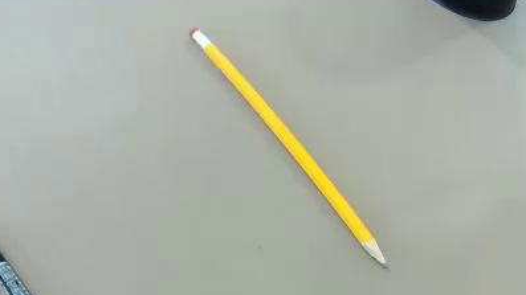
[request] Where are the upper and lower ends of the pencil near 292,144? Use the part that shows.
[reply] 192,30 and 384,266
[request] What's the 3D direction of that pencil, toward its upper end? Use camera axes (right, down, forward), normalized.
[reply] x=-0.58, y=-0.74, z=0.36
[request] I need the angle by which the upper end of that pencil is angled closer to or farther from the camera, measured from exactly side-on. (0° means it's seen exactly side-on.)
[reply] 21 degrees farther
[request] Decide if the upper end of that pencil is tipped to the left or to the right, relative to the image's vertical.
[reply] Left
